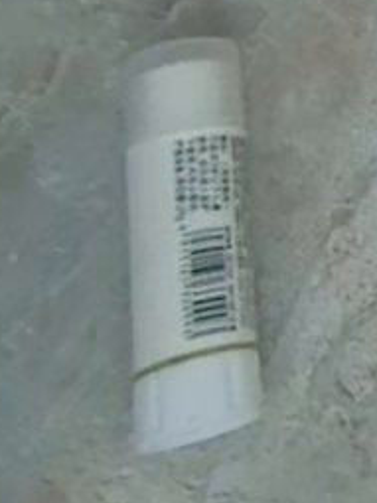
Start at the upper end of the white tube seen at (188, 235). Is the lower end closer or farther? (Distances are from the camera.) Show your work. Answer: Ends: lower (197, 440); upper (180, 39)
Axis, upper to lower (right, down, forward): x=0.13, y=0.96, z=-0.23
Result: Closer
